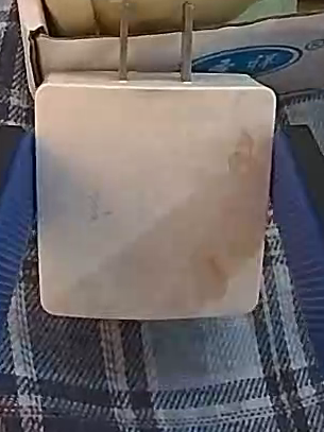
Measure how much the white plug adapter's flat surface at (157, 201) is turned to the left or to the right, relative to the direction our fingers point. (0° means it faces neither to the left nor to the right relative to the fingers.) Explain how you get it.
Normal (right, down, forward): x=0.06, y=0.28, z=-0.96
Fingers: x=-0.02, y=-0.60, z=0.80
Result: 2° to the right

